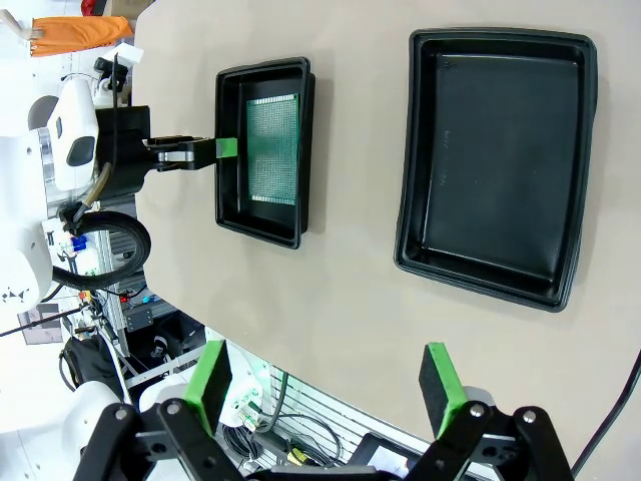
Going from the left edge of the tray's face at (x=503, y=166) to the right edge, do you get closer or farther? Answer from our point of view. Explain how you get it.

Normal (right, down, forward): (-0.63, 0.19, -0.75)
Result: closer

